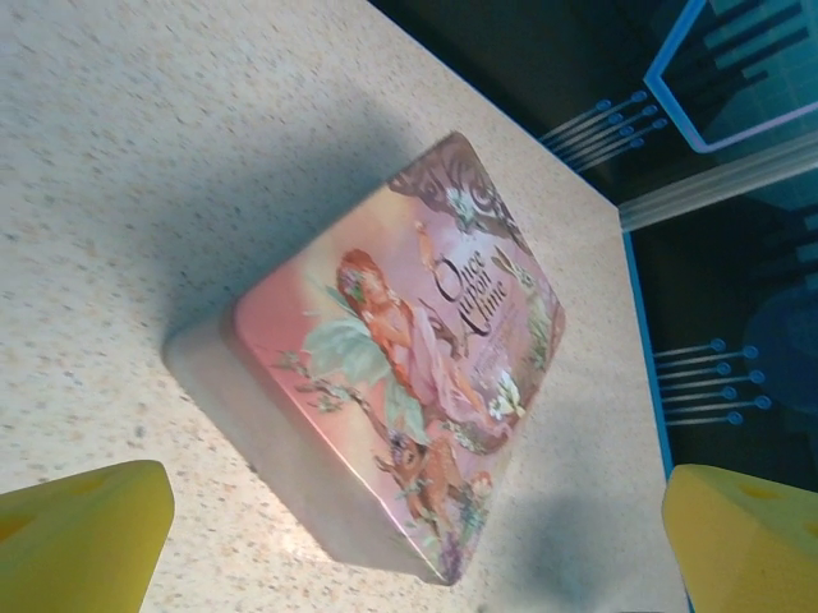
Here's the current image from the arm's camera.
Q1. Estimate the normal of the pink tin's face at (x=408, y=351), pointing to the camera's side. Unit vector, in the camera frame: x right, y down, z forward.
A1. [0.71, -0.24, -0.66]

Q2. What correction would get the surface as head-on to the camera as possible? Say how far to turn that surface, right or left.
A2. Turn it 46 degrees left

